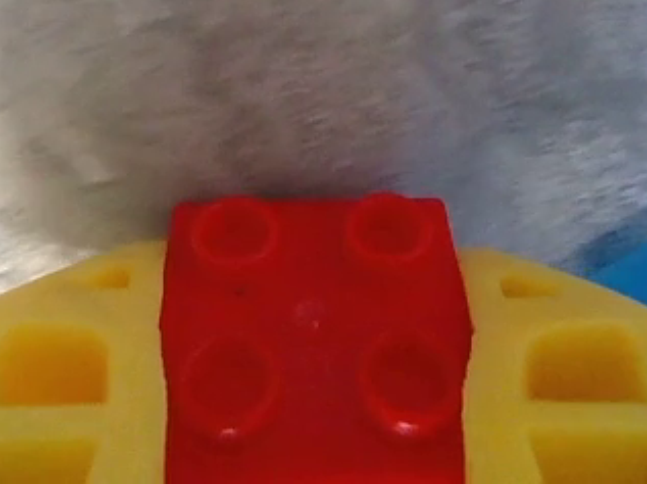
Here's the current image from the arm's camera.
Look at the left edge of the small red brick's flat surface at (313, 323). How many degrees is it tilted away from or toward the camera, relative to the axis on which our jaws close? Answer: Away by 2 degrees.
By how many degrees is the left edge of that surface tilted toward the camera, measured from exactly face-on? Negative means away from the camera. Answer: -2
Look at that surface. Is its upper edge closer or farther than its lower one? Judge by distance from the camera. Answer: Farther.
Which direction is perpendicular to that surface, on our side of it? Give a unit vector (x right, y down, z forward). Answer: (-0.02, -0.61, -0.79)
